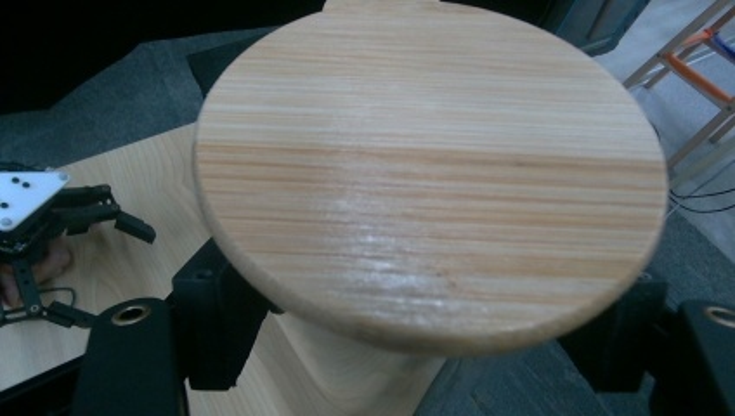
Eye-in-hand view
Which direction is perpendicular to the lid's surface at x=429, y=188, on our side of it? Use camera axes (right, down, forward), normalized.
(0.05, -0.53, -0.85)
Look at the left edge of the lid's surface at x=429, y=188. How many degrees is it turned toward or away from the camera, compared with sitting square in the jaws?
Toward the camera by 3 degrees.
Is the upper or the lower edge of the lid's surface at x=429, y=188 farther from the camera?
The upper edge.
